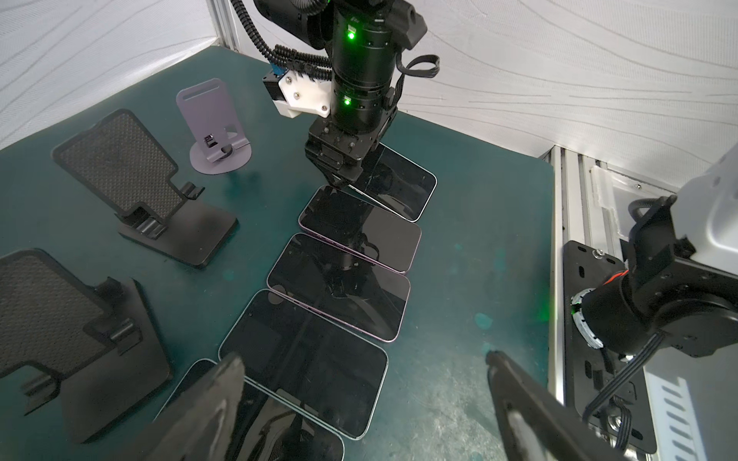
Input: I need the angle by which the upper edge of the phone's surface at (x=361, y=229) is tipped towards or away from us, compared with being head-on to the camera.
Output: 34° away.
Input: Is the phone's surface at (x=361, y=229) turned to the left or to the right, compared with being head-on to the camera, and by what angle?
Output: 7° right.
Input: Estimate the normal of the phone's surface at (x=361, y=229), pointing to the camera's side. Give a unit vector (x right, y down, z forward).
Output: (0.12, -0.56, -0.82)
